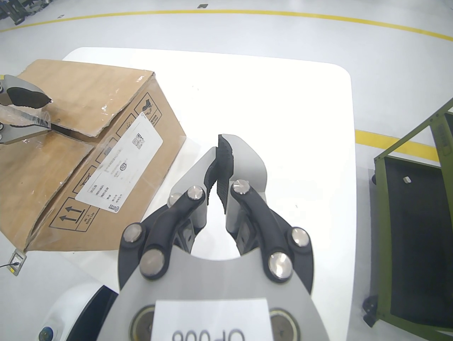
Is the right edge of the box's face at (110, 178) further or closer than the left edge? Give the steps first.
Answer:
Normal (right, down, forward): [0.91, 0.30, -0.28]
Result: Further.
